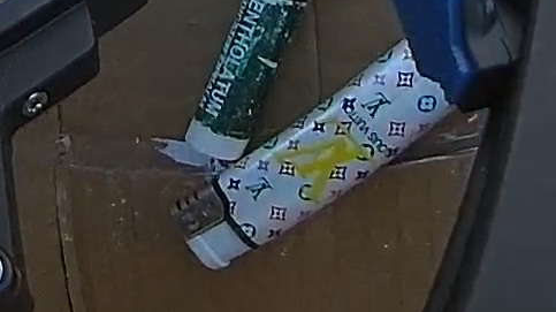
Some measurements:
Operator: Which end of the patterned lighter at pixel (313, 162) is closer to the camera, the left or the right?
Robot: the right end
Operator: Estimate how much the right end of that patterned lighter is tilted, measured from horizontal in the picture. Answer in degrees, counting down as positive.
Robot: -35
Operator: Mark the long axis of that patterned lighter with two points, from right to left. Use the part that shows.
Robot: (433, 69) and (184, 243)
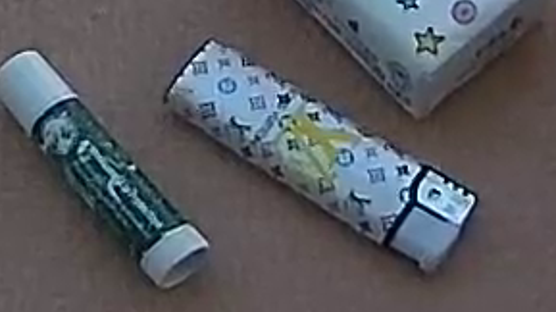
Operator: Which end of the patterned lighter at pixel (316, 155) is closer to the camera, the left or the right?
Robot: the right end
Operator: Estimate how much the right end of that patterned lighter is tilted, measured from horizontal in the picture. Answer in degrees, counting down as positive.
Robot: 32
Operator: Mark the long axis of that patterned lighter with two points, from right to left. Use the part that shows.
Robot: (455, 240) and (179, 68)
